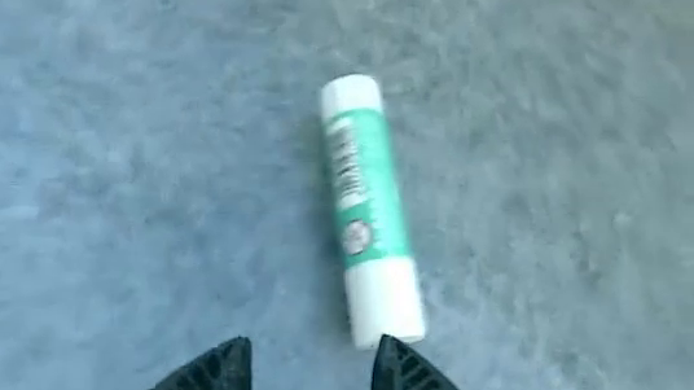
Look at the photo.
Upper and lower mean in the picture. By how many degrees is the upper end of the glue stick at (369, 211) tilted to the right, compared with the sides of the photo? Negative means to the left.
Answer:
-10
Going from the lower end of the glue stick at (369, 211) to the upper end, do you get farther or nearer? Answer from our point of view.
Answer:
farther
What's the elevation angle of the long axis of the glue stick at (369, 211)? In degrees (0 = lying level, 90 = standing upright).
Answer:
1°
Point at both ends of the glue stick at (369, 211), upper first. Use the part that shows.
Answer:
(346, 76) and (392, 344)
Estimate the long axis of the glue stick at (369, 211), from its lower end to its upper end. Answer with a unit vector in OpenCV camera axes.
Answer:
[-0.15, -0.90, 0.42]
